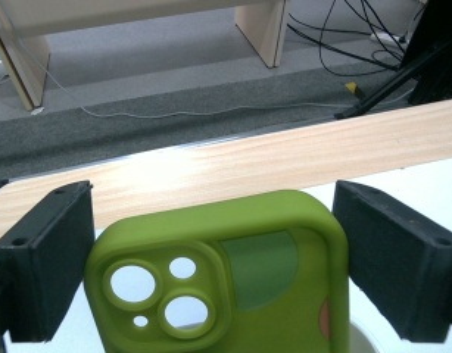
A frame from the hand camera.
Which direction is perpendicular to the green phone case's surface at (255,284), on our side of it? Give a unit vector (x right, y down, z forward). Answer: [0.10, 0.21, -0.97]
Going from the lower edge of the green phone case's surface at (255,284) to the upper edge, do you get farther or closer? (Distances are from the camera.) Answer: closer
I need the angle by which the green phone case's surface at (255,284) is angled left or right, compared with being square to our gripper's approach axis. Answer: 1° left
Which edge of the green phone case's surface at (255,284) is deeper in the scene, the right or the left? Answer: right
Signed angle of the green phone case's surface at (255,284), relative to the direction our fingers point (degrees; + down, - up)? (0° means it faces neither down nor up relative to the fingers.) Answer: -5
